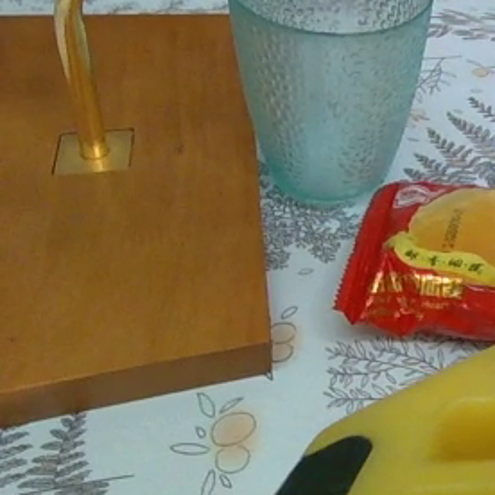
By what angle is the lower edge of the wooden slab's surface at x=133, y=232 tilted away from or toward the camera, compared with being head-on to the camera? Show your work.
Normal (right, down, forward): (-0.08, -0.66, -0.75)
Result: Toward by 43°.
